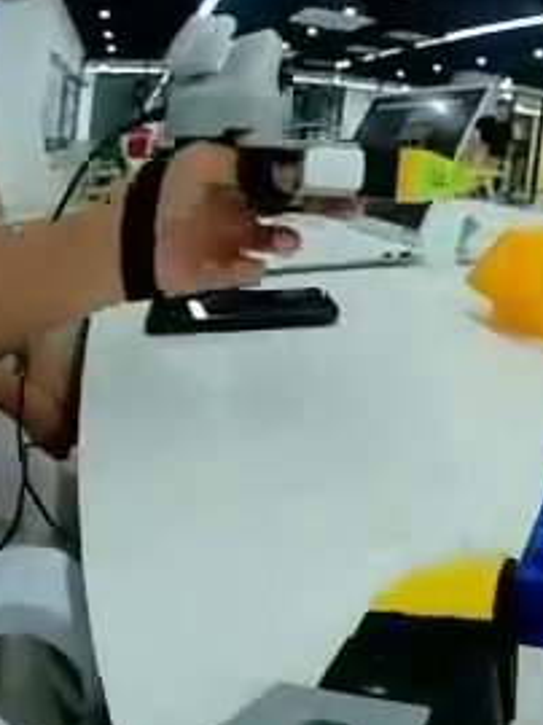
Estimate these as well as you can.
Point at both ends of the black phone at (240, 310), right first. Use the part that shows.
(337, 304) and (145, 317)

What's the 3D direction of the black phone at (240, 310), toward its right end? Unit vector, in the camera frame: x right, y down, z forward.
x=0.99, y=-0.10, z=0.12

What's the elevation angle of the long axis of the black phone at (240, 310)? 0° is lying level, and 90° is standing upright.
0°

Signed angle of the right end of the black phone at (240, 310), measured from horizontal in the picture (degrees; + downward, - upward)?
-4

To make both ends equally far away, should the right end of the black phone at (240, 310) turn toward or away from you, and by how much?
turn it 4° toward me

